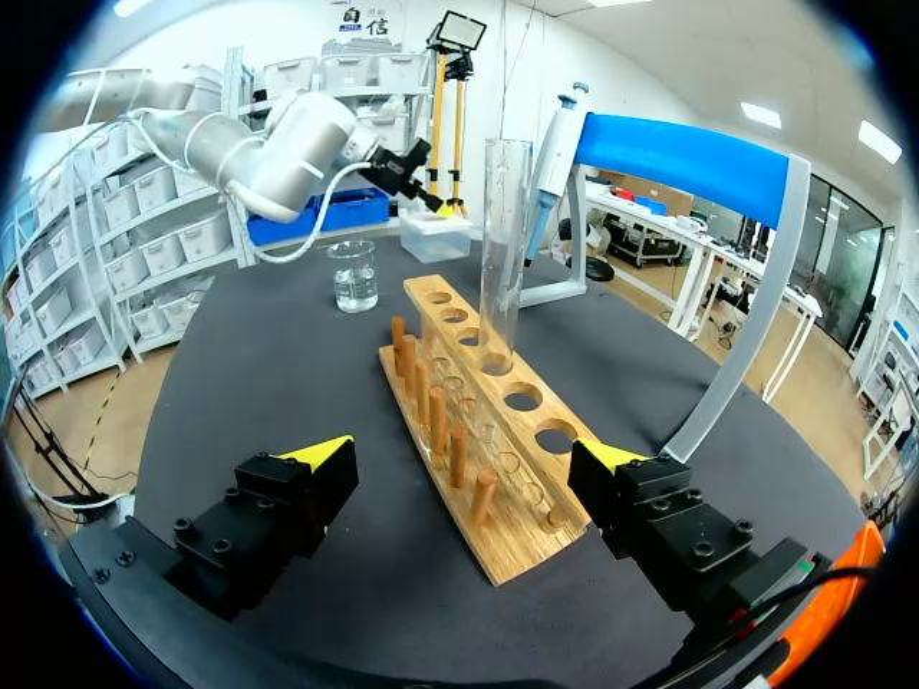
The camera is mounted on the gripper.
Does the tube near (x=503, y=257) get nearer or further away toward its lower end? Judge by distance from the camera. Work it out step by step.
Ends: lower (x=495, y=375); upper (x=508, y=140)
Axis, upper to lower (right, down, forward): [0.02, 0.77, 0.64]
Result: Further away
